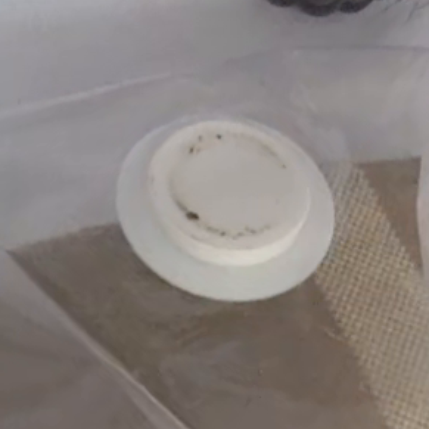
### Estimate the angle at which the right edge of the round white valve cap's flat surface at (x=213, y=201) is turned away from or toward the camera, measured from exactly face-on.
2 degrees toward

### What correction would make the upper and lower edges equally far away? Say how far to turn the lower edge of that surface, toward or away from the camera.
Turn it 40 degrees away from the camera

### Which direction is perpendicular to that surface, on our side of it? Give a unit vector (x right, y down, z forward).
(-0.02, -0.63, -0.78)

